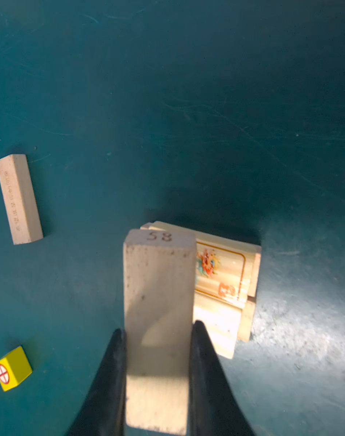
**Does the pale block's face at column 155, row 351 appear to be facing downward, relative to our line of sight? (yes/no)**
Yes.

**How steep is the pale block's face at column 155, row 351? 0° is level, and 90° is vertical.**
22°.

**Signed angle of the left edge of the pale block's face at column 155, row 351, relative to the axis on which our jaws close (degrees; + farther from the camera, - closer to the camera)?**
5

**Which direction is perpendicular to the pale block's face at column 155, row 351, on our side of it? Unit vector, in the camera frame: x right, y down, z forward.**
[0.03, 0.17, -0.99]

